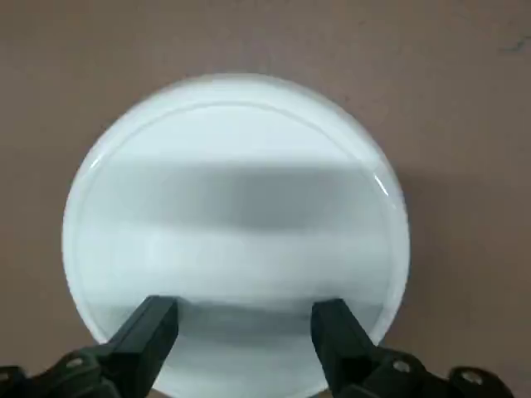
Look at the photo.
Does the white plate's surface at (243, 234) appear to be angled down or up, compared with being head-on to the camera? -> Down.
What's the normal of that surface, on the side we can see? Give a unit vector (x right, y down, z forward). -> (-0.07, 0.19, -0.98)
